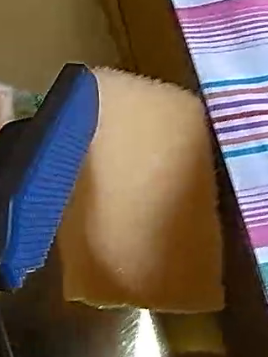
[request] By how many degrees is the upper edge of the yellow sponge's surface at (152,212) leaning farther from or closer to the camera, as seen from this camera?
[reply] farther by 6°
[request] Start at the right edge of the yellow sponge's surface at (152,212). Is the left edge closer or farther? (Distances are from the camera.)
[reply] closer
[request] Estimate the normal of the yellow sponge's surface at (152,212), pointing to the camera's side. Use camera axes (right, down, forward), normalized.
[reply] x=0.18, y=-0.17, z=-0.97
